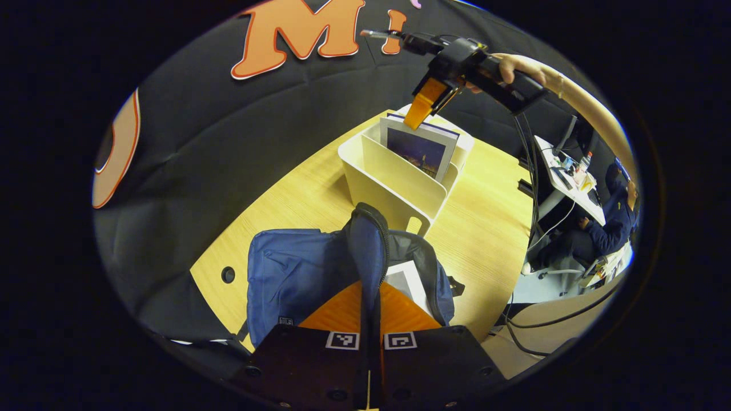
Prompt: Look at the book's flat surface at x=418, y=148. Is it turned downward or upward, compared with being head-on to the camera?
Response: Downward

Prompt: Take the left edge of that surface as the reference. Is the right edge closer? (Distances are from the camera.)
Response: Yes

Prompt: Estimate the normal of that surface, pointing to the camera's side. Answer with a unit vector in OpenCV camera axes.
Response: [-0.58, 0.66, -0.48]

